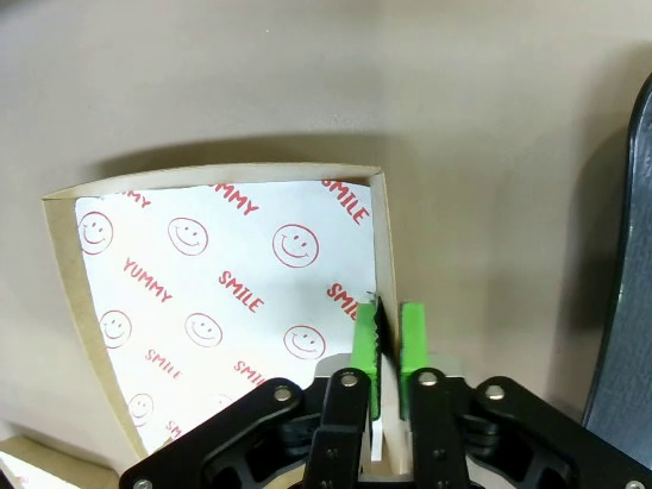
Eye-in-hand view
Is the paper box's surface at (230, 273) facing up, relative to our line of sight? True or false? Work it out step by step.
Normal (right, down, forward): x=-0.12, y=0.38, z=-0.92
Result: False.
